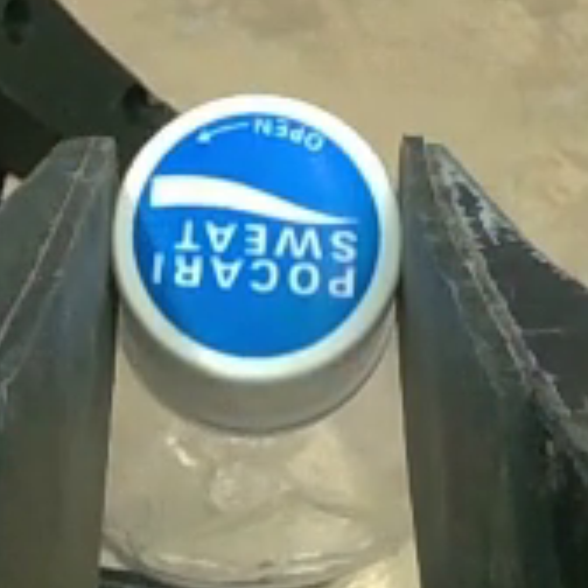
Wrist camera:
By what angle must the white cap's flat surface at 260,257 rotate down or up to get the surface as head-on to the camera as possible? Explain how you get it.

Normal (right, down, forward): x=0.00, y=-0.24, z=-0.97
Result: turn it 15 degrees down

